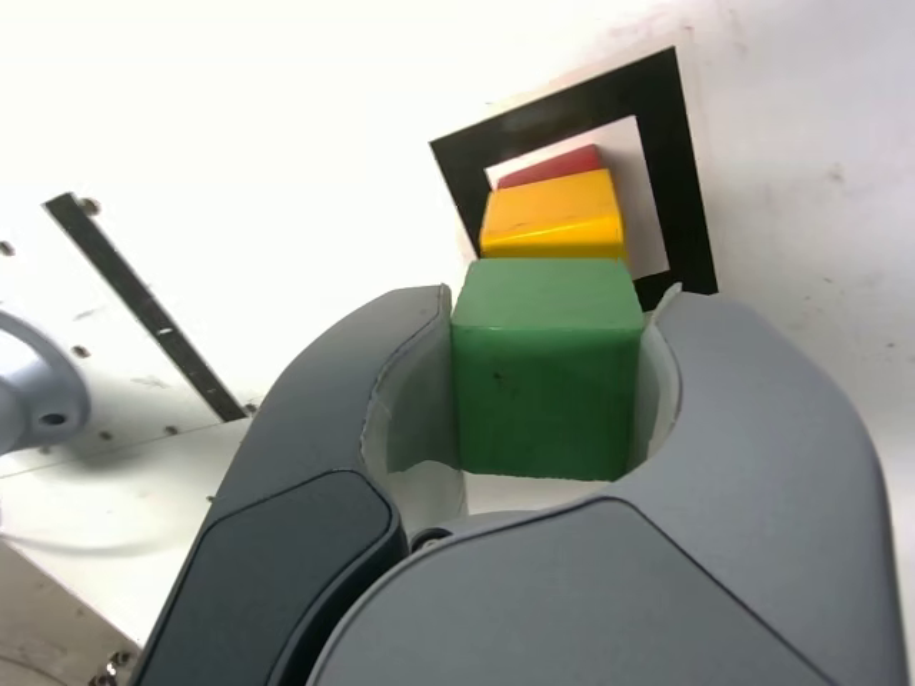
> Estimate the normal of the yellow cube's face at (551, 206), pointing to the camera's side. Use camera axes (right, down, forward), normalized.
x=-0.20, y=-0.83, z=-0.52
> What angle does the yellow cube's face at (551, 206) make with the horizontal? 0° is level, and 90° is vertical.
89 degrees
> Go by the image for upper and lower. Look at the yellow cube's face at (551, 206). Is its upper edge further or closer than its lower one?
further
